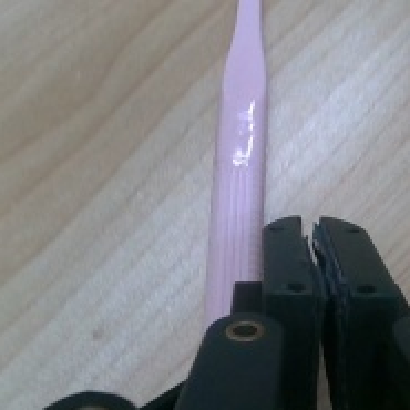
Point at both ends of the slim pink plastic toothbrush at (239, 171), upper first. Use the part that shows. (253, 0) and (227, 324)
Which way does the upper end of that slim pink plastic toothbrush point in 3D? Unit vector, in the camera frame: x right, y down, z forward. (0.10, -0.94, 0.33)
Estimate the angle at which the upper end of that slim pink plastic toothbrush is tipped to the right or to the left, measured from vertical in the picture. To the right by 5°
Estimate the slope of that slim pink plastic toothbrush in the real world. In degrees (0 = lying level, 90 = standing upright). 0°
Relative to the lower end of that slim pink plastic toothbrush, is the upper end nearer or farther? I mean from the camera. Farther
